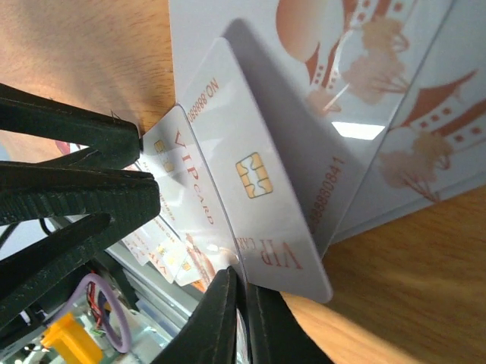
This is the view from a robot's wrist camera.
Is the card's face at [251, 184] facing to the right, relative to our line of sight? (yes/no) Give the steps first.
Normal (right, down, forward): (-0.78, 0.34, -0.53)
Result: no
